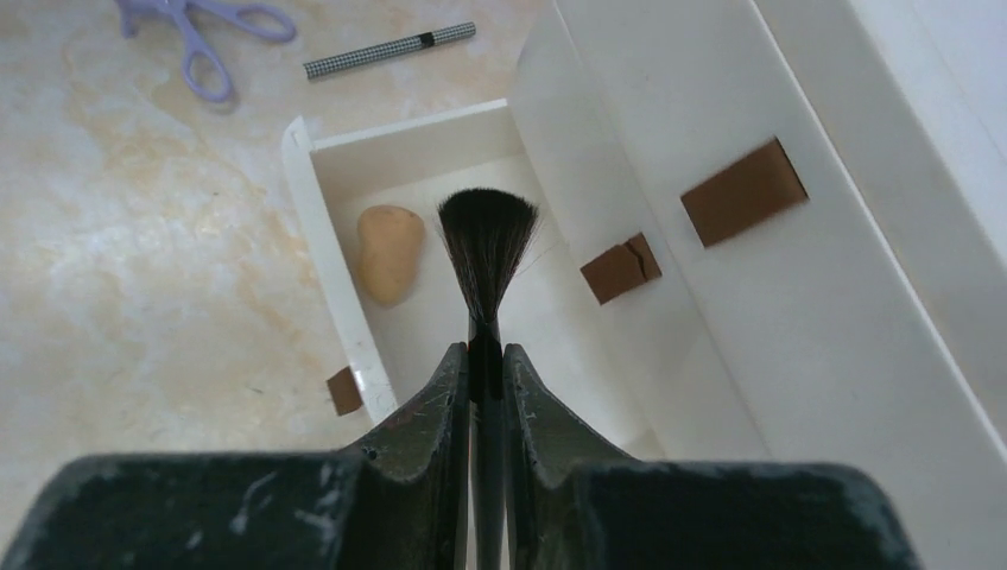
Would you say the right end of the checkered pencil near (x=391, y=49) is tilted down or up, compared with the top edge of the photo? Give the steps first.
Ends: right (x=475, y=27); left (x=305, y=71)
Result: Up.
